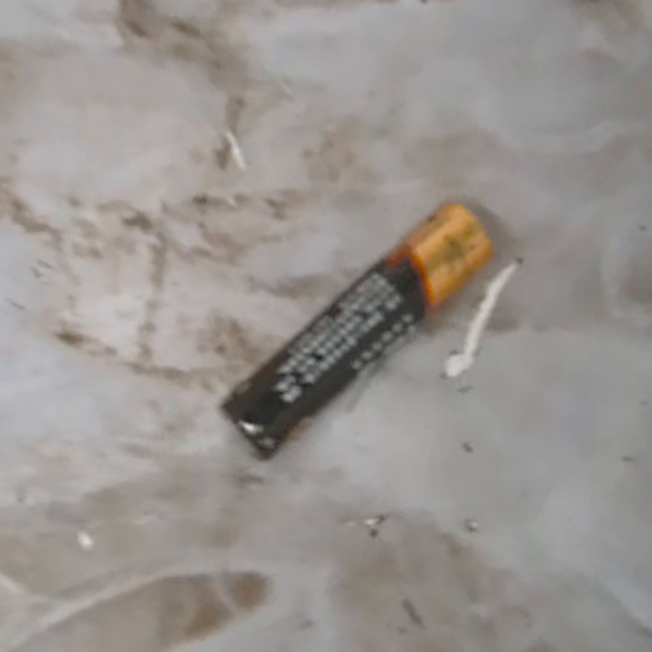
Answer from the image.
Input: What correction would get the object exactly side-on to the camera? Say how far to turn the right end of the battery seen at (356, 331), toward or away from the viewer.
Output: turn it 17° toward the viewer
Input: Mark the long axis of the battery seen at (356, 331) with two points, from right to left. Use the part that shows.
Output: (480, 221) and (241, 433)
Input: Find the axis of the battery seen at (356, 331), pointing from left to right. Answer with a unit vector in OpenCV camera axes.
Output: [0.74, -0.61, 0.27]
